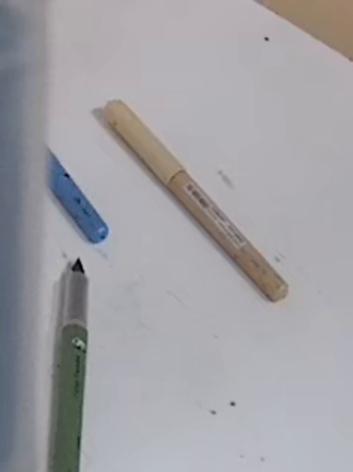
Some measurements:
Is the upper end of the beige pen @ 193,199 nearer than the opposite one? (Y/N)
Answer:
N
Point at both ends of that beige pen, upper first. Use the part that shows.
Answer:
105,104 and 285,299
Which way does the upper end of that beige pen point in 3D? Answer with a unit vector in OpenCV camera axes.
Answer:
(-0.62, -0.67, 0.41)
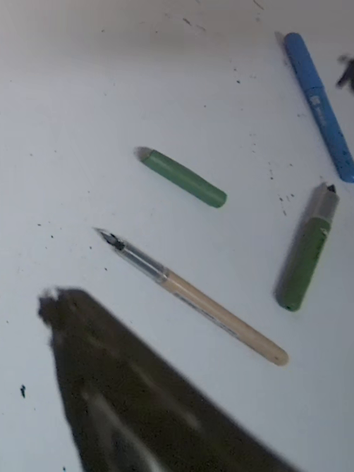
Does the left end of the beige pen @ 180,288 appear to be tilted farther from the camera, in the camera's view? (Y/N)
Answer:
N
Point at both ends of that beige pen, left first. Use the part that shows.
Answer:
96,229 and 287,363
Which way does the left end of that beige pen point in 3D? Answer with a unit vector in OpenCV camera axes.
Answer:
(-0.76, -0.51, -0.40)
